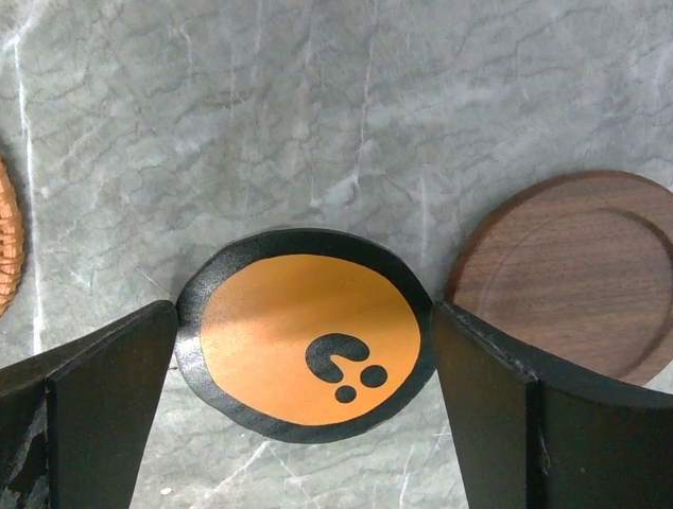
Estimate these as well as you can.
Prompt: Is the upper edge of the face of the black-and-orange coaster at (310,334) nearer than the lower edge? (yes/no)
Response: yes

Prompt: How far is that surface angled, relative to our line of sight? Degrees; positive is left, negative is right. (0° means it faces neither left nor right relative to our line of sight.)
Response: -2

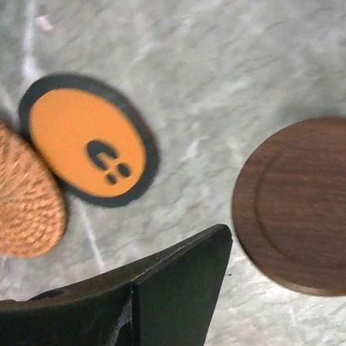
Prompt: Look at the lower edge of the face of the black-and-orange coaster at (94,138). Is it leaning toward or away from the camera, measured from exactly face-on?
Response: away from the camera

